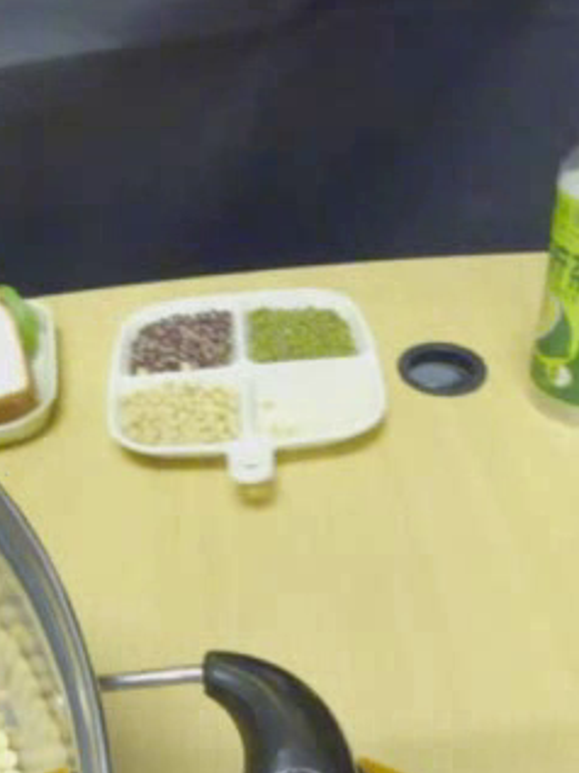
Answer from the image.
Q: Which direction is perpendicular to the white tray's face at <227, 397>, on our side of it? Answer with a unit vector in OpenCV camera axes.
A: (-0.08, -0.78, -0.62)
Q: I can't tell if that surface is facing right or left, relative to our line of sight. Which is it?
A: Left.
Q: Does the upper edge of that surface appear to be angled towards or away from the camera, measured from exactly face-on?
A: Away.
